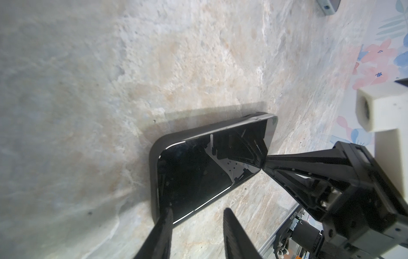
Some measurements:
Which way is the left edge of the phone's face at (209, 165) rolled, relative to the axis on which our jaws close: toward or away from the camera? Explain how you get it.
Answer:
Normal (right, down, forward): x=0.62, y=0.30, z=-0.72
Line between the fingertips: x=1.00, y=0.00, z=0.06
Result: toward the camera
